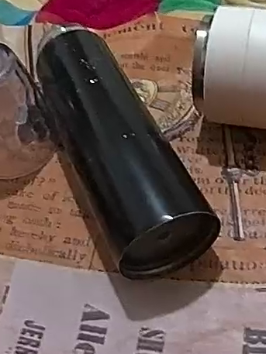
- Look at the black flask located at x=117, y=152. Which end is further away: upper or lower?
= The upper end
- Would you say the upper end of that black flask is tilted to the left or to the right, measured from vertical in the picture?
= To the left
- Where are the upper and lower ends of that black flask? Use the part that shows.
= x=60, y=31 and x=178, y=270
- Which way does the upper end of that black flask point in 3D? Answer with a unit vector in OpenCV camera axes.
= x=-0.37, y=-0.73, z=0.57
